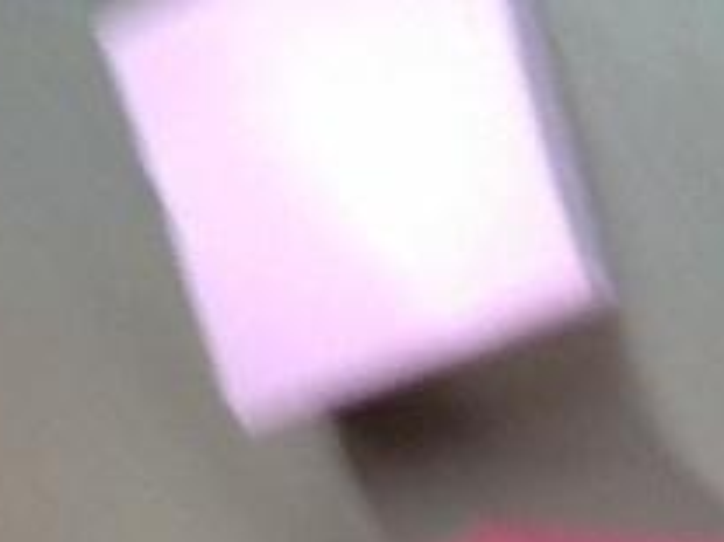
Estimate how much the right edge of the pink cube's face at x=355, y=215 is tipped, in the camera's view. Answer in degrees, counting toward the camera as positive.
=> 14
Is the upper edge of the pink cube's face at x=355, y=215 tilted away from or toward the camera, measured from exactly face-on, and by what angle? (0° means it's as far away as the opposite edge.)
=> away by 5°
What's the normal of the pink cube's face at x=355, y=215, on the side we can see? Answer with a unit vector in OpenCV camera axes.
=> (-0.23, -0.05, -0.97)
